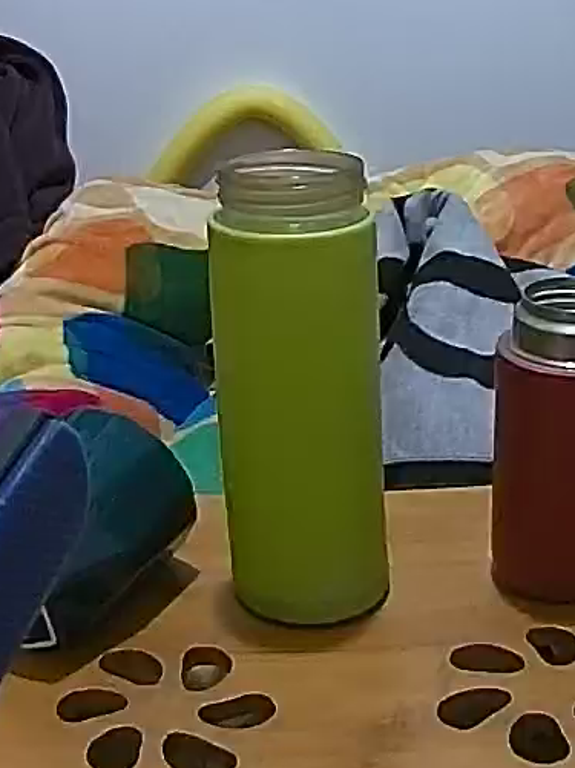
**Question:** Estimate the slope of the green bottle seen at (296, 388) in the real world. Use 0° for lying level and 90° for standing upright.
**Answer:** 88 degrees

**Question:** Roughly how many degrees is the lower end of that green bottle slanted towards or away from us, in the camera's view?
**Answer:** 24 degrees away from us

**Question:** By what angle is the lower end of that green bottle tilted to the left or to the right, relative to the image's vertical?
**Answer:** 5 degrees to the right

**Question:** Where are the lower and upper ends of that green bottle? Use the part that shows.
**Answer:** (319, 624) and (281, 149)

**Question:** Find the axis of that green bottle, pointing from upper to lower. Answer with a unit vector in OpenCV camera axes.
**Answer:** (0.07, 0.92, 0.38)

